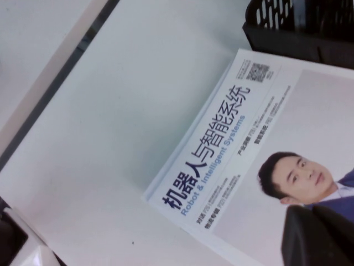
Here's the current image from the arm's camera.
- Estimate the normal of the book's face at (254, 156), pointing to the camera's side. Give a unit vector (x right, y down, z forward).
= [-0.43, -0.45, -0.78]
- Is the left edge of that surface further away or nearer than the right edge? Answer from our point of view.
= Further away
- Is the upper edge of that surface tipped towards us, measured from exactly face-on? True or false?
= False
